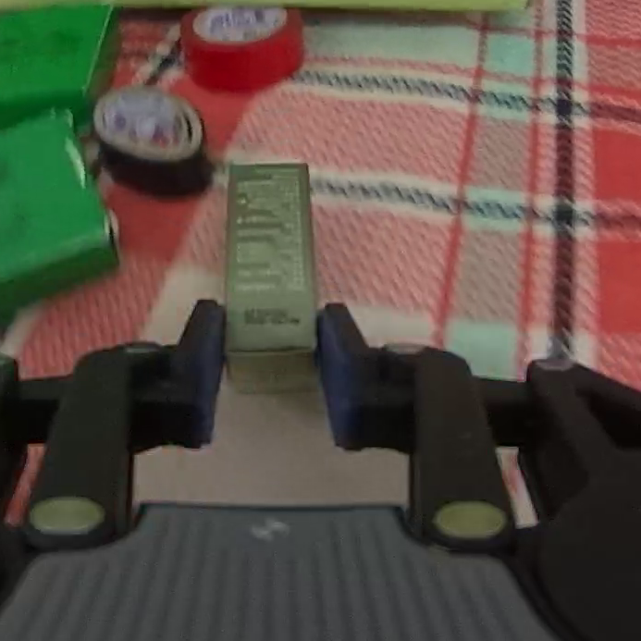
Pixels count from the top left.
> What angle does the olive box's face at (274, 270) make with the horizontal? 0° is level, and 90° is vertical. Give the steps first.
Normal (right, down, forward): x=-0.05, y=-0.57, z=-0.82
Up: x=-0.05, y=-0.50, z=-0.86
Result: 5 degrees.
